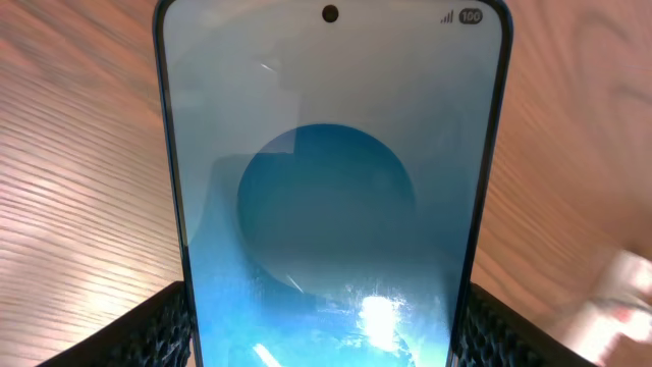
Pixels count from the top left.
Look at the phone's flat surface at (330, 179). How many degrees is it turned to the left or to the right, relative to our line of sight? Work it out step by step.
Normal (right, down, forward): x=-0.02, y=0.31, z=-0.95
Result: 0 deg
